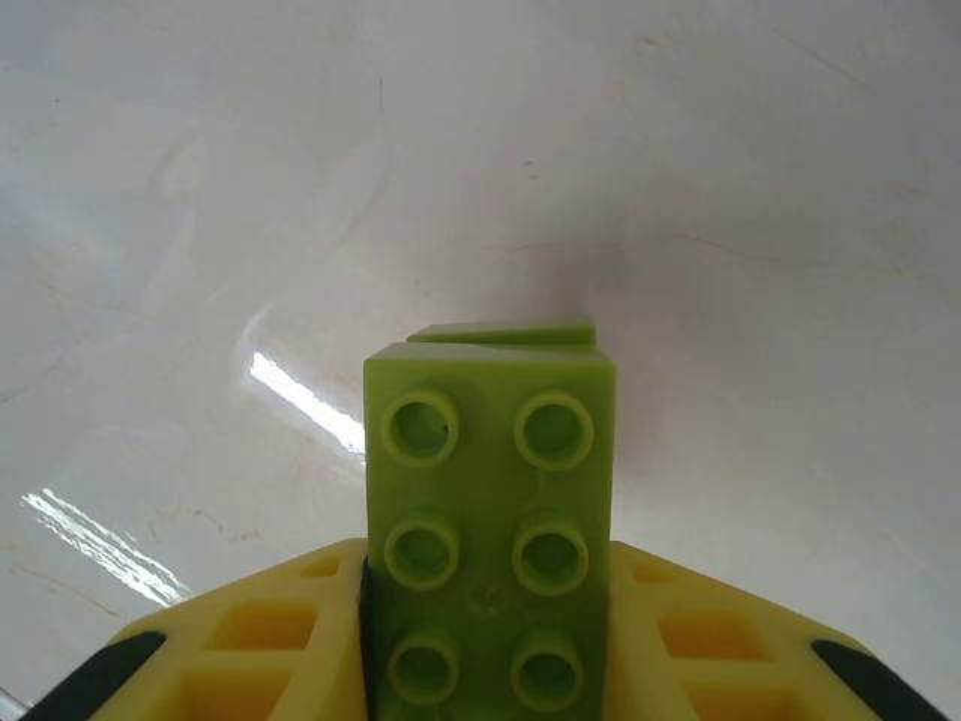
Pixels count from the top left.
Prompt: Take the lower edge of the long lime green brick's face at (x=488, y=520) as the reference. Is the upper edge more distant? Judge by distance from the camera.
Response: nope

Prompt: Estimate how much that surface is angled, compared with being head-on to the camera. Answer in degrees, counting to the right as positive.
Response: -3

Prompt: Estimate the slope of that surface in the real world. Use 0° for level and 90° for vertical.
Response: 6 deg

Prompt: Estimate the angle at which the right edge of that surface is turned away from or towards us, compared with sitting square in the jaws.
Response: 3 deg towards us

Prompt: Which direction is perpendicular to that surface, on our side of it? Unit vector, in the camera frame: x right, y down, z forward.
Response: (-0.06, 0.12, -0.99)

